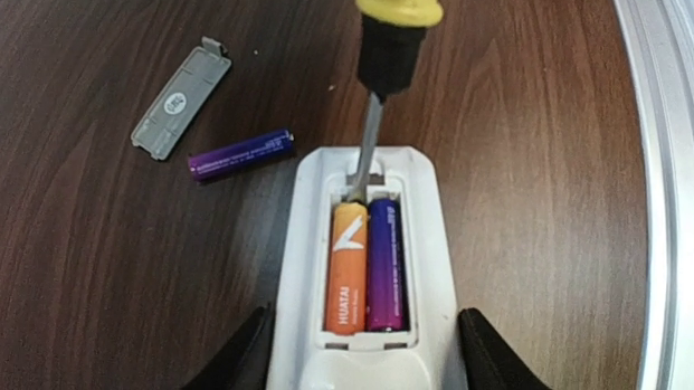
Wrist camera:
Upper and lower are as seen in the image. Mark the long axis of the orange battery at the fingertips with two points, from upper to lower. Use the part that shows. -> column 354, row 203 and column 341, row 334
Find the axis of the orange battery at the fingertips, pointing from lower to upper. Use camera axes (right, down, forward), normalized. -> x=0.09, y=-0.77, z=0.63
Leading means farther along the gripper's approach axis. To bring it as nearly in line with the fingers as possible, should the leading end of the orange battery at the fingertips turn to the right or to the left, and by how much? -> Turn it 3° left.
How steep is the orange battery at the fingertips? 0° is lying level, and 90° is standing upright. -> 24°.
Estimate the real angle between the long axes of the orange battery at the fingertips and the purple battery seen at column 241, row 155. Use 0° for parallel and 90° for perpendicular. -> 68°.
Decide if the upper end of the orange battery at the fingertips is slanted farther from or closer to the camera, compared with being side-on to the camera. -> Farther.
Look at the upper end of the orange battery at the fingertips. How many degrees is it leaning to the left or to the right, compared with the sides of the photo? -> 6° right.
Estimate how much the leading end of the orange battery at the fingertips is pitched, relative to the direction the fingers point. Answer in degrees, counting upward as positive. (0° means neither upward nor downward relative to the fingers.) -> 17
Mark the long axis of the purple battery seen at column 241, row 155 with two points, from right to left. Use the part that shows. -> column 293, row 139 and column 190, row 171
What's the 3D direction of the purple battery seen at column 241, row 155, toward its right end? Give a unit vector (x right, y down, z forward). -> x=0.95, y=-0.31, z=0.07
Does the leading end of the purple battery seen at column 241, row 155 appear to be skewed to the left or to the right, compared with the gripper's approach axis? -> Right.
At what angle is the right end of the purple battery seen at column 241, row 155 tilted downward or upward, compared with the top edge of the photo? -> 17° up.
